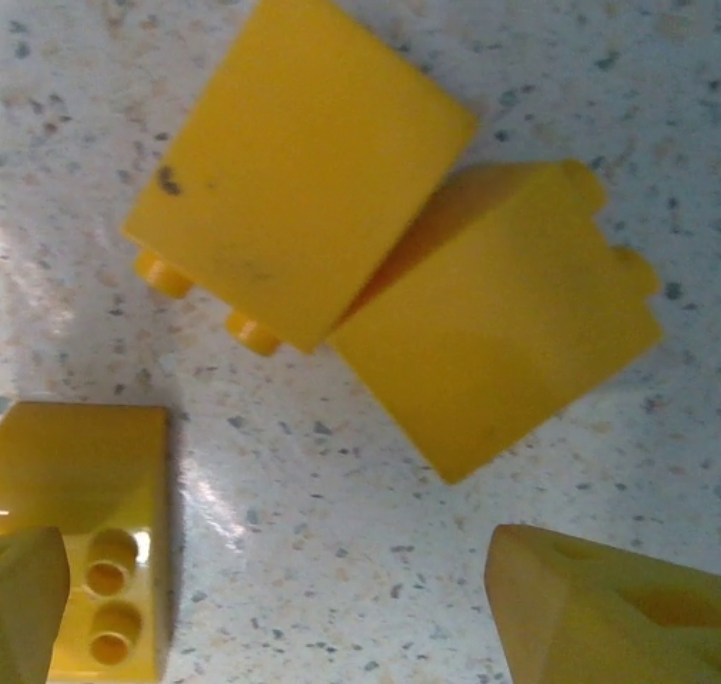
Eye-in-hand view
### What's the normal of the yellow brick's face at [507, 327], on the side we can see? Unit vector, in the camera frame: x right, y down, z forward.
x=0.15, y=0.27, z=-0.95

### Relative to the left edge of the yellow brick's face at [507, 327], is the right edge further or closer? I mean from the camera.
Further

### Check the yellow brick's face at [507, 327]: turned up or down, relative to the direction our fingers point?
Up

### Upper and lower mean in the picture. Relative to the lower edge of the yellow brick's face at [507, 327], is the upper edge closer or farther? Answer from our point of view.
Closer

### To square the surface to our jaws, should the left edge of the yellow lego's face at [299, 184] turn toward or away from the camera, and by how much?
0°

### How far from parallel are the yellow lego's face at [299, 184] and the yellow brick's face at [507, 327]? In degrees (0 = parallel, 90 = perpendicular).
0°

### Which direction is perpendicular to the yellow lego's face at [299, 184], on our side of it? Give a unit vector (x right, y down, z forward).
x=0.16, y=0.27, z=-0.95

